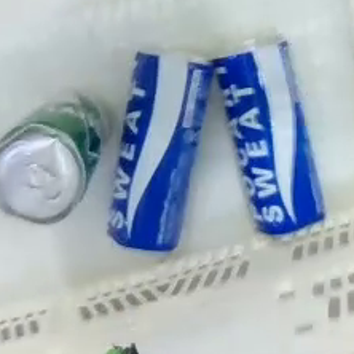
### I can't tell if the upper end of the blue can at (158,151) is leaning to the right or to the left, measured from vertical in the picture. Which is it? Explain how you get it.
Ends: upper (174,53); lower (144,249)
Result: right

